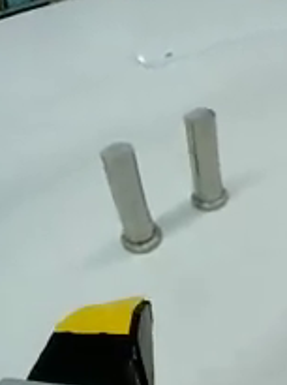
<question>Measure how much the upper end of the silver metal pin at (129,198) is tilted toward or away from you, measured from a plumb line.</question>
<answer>Away by 2 degrees.</answer>
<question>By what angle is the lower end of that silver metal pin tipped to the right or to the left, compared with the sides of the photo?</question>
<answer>Right by 16 degrees.</answer>
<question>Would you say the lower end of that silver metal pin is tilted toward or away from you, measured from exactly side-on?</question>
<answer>Away.</answer>
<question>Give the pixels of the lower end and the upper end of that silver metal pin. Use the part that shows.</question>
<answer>(146,252) and (115,143)</answer>
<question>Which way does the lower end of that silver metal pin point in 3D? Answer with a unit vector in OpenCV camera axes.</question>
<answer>x=0.20, y=0.79, z=0.58</answer>
